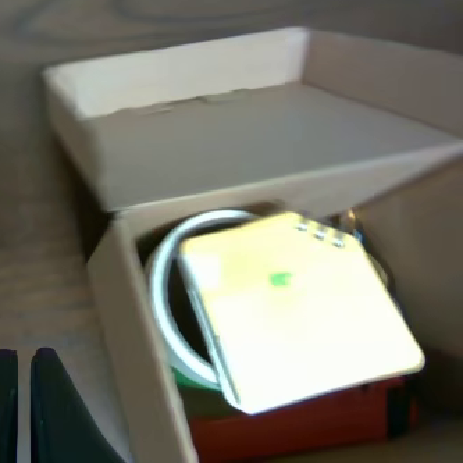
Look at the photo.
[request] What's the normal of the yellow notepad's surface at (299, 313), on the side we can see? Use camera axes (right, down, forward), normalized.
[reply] x=0.29, y=-0.32, z=-0.90
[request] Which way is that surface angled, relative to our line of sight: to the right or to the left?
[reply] to the right
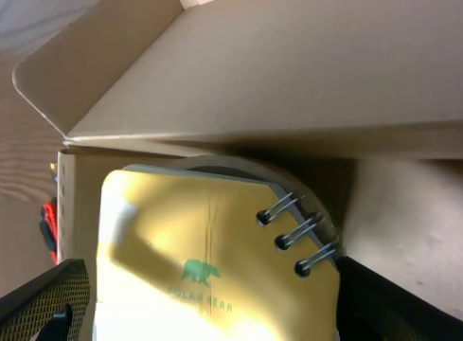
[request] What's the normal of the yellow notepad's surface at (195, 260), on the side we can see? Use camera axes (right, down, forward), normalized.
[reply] x=-0.33, y=-0.02, z=-0.94
